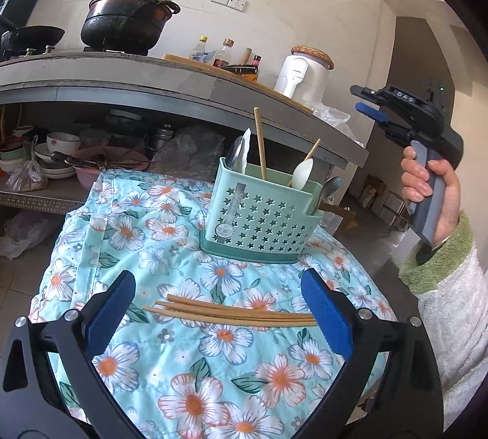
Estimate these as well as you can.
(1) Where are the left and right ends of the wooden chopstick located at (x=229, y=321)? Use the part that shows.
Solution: (x=142, y=307) and (x=316, y=323)
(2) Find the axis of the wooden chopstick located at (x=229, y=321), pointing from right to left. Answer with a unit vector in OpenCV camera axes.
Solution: (-0.93, -0.22, -0.30)
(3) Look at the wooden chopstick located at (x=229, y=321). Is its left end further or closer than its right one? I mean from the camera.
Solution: closer
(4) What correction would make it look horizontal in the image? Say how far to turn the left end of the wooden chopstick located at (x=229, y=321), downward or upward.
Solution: turn it downward by 5 degrees
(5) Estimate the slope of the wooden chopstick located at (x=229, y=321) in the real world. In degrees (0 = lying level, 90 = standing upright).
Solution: 0 degrees
